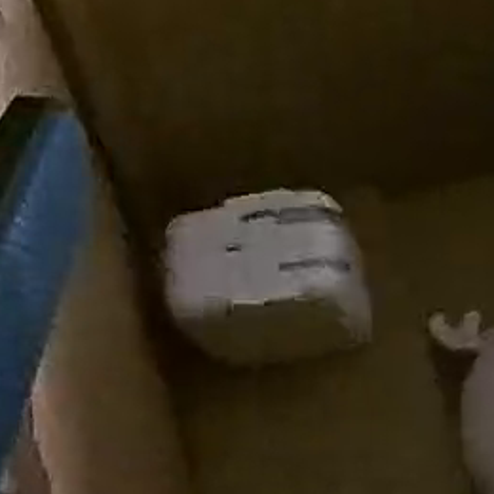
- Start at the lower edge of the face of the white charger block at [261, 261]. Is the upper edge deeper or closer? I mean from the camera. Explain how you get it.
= Normal (right, down, forward): x=-0.14, y=-0.40, z=-0.91
Result: Deeper.
